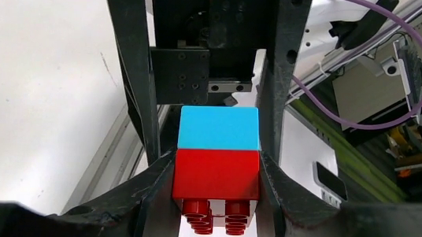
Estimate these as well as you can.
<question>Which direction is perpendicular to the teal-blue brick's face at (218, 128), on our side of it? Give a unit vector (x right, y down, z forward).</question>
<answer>x=-0.06, y=-0.45, z=-0.89</answer>
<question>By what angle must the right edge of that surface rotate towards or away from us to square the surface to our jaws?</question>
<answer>0°</answer>
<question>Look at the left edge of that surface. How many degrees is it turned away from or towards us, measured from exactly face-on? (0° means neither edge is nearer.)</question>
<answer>away from us by 2°</answer>
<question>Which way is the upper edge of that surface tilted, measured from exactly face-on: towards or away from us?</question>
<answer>away from us</answer>
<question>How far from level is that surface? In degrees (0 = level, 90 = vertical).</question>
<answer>43°</answer>
